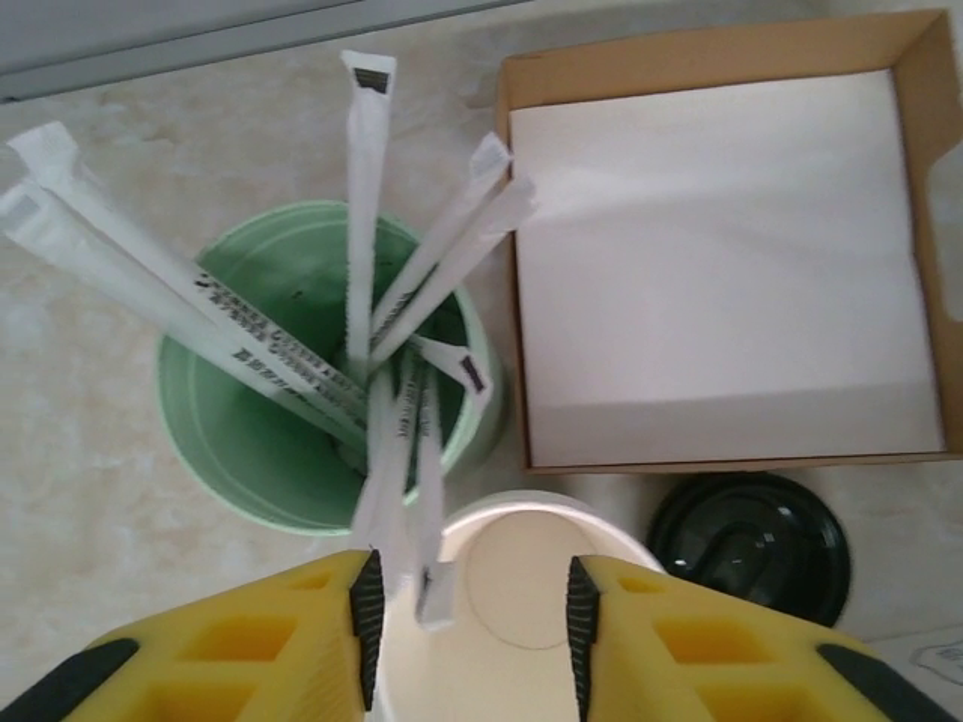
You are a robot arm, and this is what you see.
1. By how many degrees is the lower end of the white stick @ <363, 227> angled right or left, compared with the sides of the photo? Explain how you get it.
Ends: lower <354, 383>; upper <372, 54>
Result: 3 degrees left
